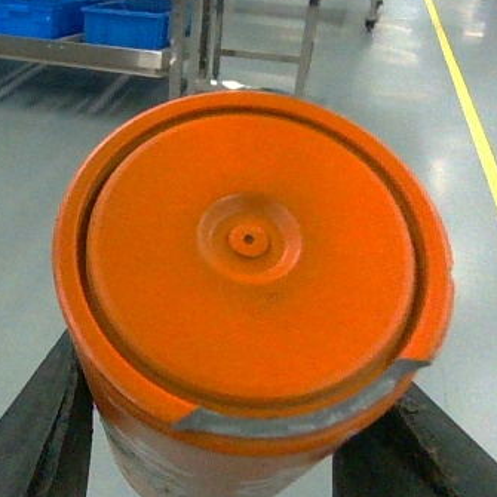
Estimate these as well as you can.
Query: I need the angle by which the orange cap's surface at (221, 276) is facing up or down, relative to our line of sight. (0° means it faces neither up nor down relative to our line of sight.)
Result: Up by 12°.
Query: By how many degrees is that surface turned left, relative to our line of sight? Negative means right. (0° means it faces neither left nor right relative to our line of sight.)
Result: -5
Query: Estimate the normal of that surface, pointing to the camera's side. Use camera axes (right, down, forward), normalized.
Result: (0.12, -0.26, -0.96)
